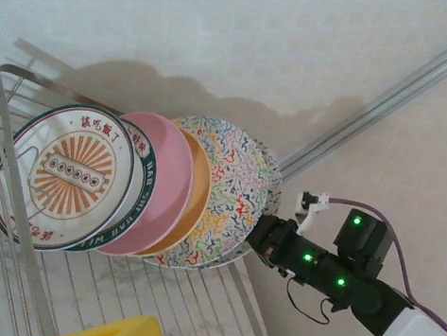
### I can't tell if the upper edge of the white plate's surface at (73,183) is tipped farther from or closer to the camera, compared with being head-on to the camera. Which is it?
Farther.

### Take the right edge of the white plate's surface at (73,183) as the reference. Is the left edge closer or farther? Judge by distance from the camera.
Farther.

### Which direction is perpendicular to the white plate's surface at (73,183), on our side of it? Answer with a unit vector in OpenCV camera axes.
x=-0.32, y=-0.42, z=-0.85

